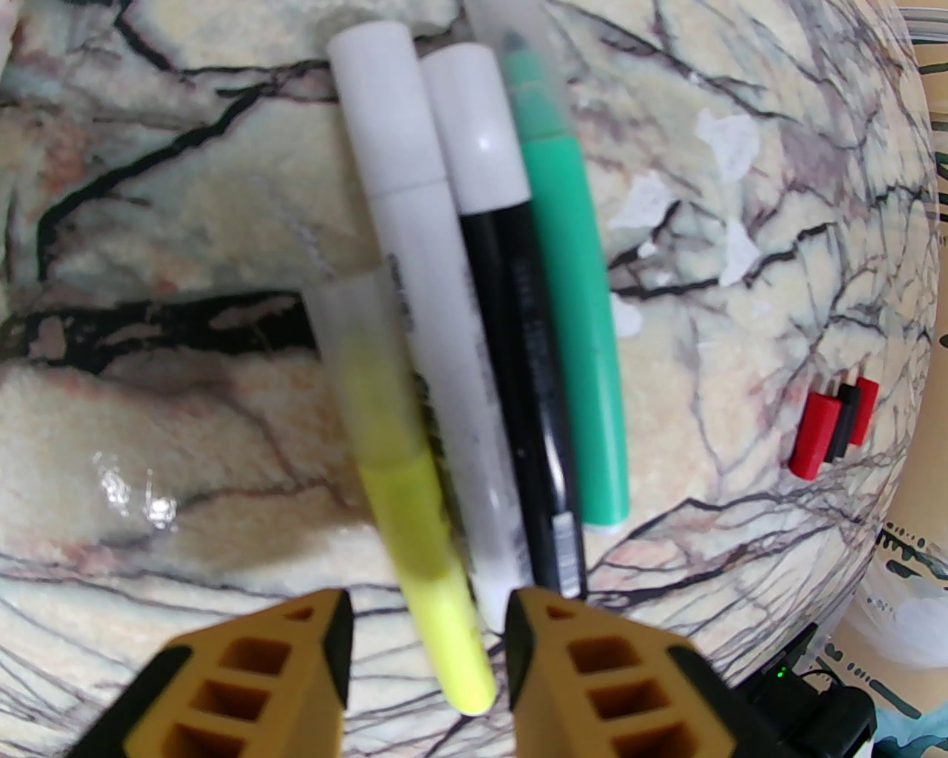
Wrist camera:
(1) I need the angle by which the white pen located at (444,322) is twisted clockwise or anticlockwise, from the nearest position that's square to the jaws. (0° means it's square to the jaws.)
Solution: 15° anticlockwise
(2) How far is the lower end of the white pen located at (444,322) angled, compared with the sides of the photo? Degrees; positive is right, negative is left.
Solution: 14
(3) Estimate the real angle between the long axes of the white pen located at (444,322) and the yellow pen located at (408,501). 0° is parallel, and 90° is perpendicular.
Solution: 2°
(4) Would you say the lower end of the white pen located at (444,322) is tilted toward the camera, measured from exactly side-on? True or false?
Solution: False
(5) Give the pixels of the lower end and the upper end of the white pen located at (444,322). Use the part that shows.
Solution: (517,626) and (365,23)
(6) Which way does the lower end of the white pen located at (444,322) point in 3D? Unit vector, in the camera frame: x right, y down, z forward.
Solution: x=0.21, y=0.91, z=0.36
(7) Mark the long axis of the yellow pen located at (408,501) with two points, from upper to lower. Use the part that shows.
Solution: (347,277) and (475,714)
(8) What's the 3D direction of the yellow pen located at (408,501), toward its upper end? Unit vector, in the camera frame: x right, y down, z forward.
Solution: x=-0.18, y=-0.92, z=-0.34
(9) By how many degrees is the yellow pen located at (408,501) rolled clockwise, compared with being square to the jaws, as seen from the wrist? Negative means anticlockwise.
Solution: -13
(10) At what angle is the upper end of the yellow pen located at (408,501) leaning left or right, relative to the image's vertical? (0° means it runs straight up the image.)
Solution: 16° left
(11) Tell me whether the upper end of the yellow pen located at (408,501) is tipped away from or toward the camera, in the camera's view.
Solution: Toward the camera
